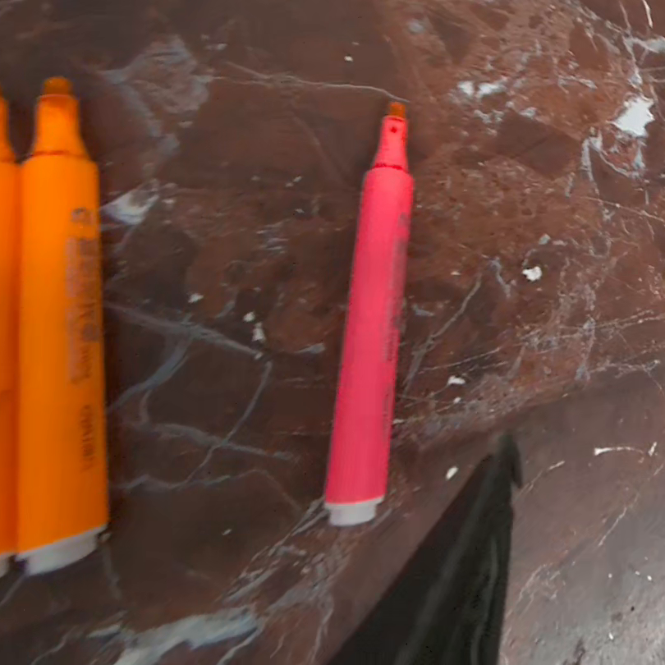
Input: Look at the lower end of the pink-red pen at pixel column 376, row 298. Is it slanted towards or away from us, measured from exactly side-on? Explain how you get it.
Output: Ends: lower column 352, row 525; upper column 397, row 103
Axis, upper to lower (right, down, forward): x=-0.06, y=0.99, z=-0.09
Result: Towards
